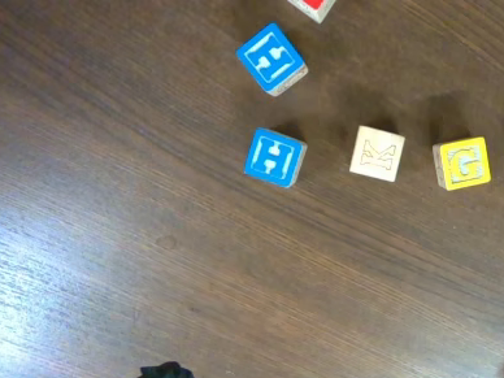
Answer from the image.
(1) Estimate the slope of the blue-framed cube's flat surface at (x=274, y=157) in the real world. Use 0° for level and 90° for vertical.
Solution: 1°
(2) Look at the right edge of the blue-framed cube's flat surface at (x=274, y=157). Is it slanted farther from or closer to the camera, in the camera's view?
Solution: Closer
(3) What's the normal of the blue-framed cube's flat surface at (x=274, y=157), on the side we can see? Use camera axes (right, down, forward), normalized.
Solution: x=-0.24, y=0.11, z=-0.97
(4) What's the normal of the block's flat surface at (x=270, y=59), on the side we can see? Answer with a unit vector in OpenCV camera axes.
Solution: x=-0.24, y=0.10, z=-0.97
